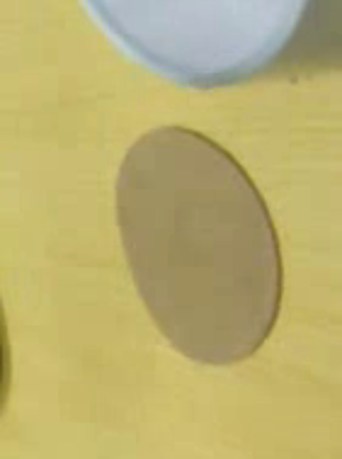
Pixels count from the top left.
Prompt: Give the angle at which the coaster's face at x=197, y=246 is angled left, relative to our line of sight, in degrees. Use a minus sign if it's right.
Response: 54

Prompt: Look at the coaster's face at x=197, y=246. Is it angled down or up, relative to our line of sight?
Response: Down.

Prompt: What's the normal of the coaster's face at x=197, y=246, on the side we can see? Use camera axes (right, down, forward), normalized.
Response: (-0.81, 0.21, -0.55)

